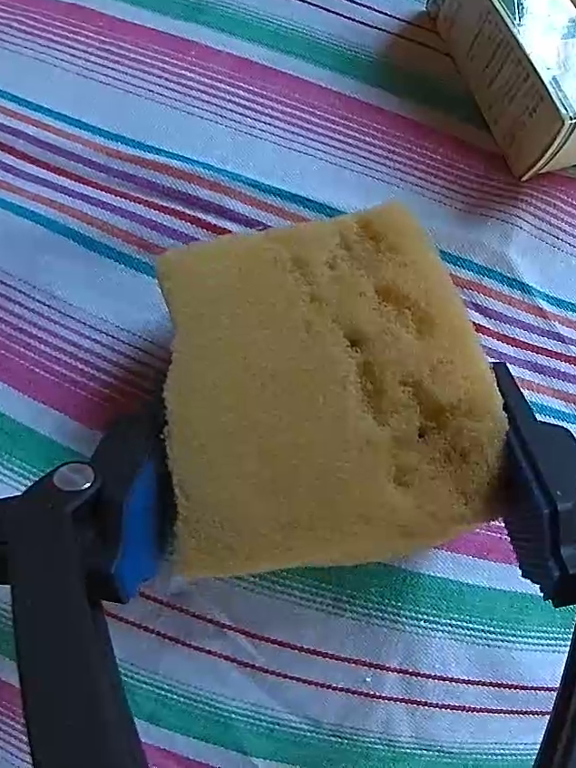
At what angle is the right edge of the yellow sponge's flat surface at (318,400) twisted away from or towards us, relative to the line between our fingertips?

4 degrees away from us

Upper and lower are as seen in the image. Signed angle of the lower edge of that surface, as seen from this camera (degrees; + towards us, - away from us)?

15

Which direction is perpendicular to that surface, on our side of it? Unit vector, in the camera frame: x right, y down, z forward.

x=-0.01, y=-0.29, z=-0.96

